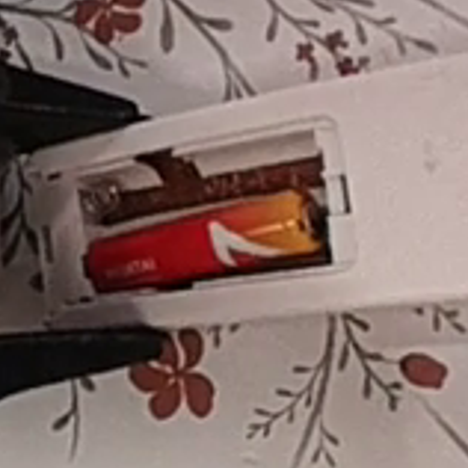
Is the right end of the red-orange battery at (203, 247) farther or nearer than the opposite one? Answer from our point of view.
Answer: nearer
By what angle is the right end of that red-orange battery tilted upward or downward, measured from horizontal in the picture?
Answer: 12° up
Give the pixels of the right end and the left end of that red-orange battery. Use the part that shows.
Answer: (321, 222) and (86, 273)
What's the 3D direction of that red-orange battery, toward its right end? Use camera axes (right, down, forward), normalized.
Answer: x=0.88, y=-0.21, z=-0.42
